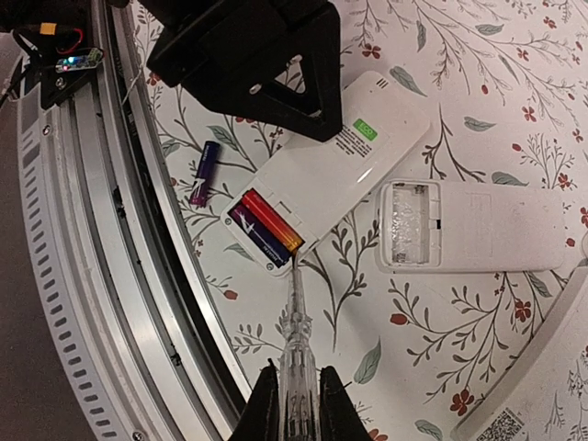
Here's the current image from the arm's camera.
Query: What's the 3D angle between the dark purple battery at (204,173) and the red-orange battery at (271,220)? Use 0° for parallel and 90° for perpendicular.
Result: 56°
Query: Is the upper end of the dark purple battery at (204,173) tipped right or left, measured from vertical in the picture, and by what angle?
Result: 16° right
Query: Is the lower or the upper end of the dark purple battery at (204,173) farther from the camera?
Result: upper
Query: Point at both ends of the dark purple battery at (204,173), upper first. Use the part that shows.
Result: (213,141) and (196,205)
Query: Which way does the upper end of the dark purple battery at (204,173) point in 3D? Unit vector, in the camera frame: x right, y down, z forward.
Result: x=0.22, y=-0.97, z=0.11
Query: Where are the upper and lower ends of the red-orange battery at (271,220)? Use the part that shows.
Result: (246,192) and (297,248)
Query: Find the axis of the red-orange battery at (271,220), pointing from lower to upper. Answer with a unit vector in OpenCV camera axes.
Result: x=-0.68, y=-0.71, z=0.19
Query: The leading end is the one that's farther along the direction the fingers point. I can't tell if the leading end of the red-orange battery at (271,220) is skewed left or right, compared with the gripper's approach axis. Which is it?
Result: left
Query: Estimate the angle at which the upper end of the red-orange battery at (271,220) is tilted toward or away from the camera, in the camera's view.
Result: 14° away
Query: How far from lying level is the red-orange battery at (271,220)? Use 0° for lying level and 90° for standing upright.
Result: 1°
